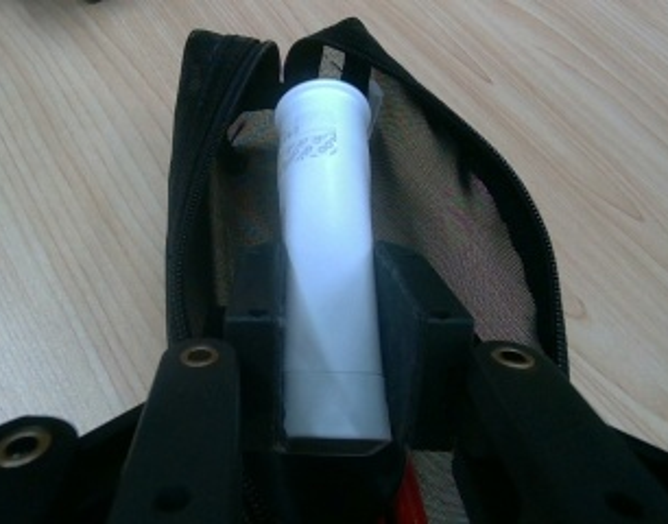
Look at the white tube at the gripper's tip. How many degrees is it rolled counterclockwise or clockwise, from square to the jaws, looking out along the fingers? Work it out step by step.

Ends: upper x=320, y=80; lower x=337, y=440
Axis, lower to upper (right, down, forward): (-0.05, -0.94, 0.34)
Fingers: (-0.11, -0.31, 0.94)
Result: 1° counterclockwise

